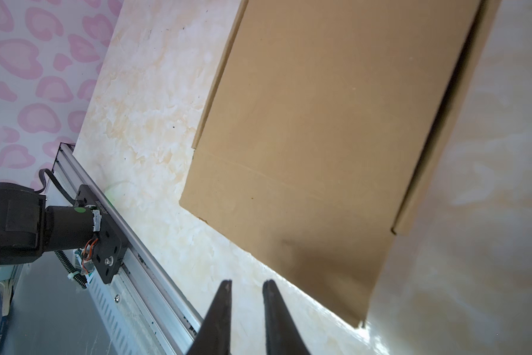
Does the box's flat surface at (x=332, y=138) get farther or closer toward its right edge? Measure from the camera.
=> Closer.
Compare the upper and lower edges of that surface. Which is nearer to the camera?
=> Lower.
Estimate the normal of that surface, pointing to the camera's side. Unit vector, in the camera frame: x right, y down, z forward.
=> (-0.44, -0.14, -0.89)
